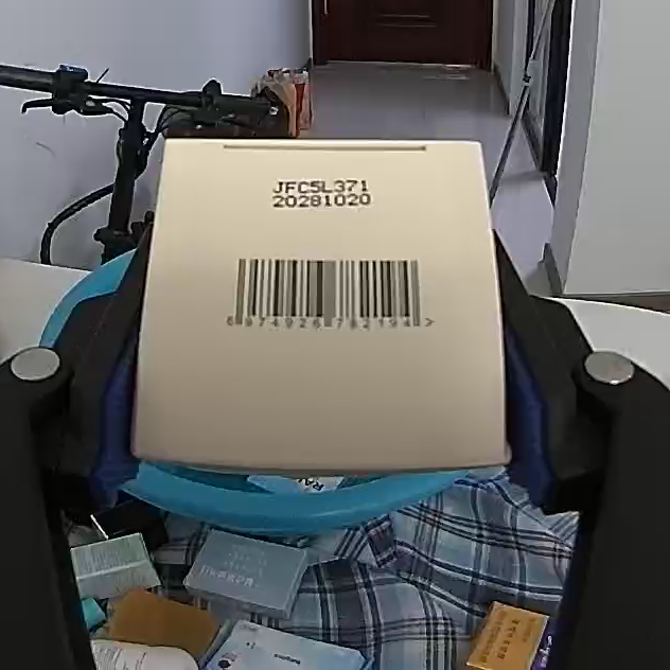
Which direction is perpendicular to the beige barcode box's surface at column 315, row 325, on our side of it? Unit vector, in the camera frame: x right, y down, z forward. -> [0.01, -0.21, -0.98]
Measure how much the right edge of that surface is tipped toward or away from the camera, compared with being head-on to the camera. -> Toward by 1 deg.
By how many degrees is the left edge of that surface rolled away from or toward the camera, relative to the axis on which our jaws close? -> Away by 2 deg.
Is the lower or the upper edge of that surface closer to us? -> Lower.
